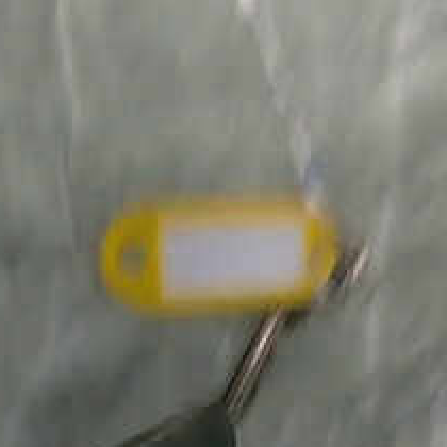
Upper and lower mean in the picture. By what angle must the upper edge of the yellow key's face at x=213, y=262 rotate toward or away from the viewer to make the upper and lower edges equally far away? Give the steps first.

Normal (right, down, forward): x=0.27, y=0.01, z=-0.96
Result: Turn it 3 deg away from the viewer.

